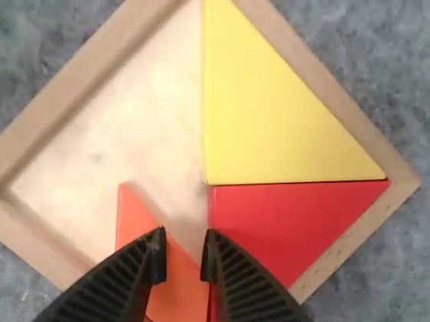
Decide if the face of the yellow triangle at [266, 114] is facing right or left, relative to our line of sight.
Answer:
Right.
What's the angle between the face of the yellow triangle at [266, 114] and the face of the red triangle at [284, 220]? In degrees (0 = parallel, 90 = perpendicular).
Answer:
2 degrees.
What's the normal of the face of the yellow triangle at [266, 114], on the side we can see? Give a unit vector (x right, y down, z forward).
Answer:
[0.18, 0.04, -0.98]
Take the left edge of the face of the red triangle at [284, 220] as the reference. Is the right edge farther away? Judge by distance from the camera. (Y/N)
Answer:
Y
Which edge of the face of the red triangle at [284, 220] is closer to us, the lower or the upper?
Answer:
Upper.
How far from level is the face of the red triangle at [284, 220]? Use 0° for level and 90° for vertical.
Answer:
4 degrees.
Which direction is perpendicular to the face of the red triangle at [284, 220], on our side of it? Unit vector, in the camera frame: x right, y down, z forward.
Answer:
[0.19, 0.08, -0.98]
